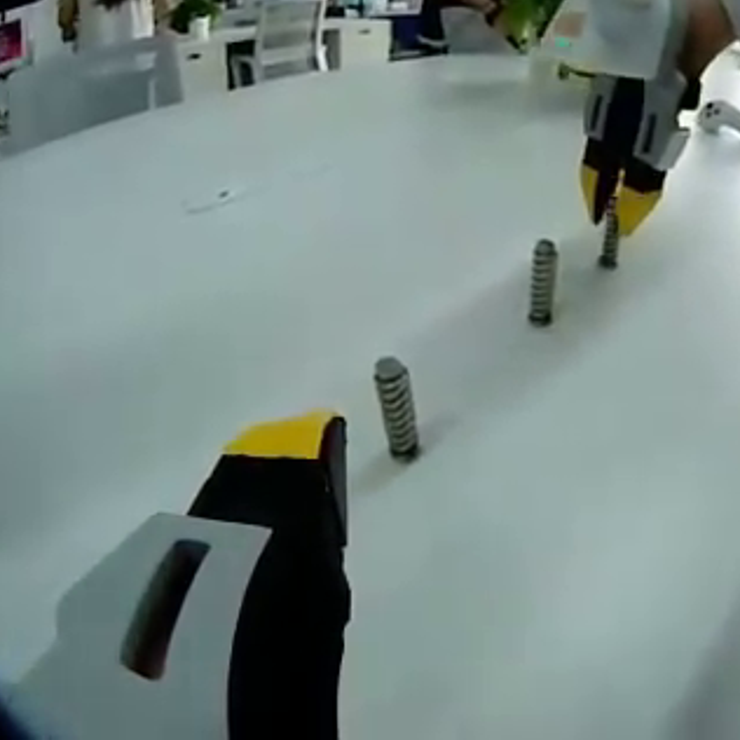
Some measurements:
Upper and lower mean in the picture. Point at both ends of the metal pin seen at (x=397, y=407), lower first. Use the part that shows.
(x=407, y=458) and (x=388, y=356)

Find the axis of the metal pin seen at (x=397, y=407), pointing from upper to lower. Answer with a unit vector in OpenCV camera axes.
[0.12, 0.74, 0.66]

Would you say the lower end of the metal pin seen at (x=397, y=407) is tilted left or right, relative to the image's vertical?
Right

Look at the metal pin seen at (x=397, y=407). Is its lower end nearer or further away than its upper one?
Further away

